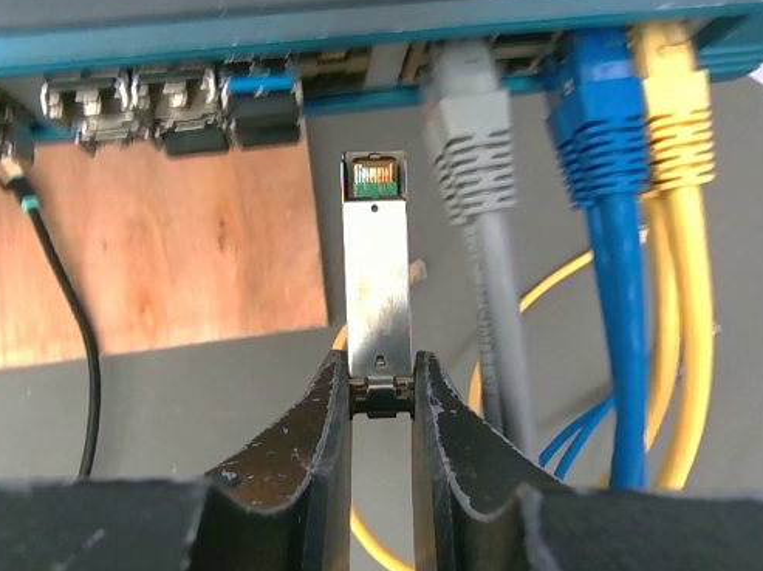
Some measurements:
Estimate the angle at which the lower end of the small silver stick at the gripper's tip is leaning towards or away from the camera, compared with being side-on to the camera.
away by 6°
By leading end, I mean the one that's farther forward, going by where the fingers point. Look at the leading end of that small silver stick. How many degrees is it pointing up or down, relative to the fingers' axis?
up by 47°
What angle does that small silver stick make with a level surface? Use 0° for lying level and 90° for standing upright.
15°
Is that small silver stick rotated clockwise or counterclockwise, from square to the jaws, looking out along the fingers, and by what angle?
counterclockwise by 5°
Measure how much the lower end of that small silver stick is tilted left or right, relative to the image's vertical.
right by 3°
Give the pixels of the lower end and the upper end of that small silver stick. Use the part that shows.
(385, 384) and (371, 151)
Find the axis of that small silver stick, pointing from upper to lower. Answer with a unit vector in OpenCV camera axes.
[0.06, 0.99, 0.13]
